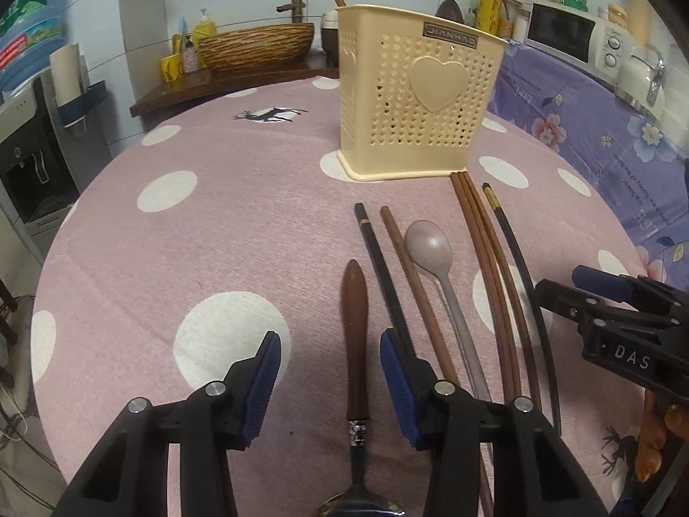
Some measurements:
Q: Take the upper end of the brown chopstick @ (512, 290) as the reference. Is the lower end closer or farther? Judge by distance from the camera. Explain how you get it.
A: Ends: lower (537, 413); upper (464, 173)
Axis, upper to lower (right, down, forward): [-0.04, 0.77, -0.63]
Result: Closer.
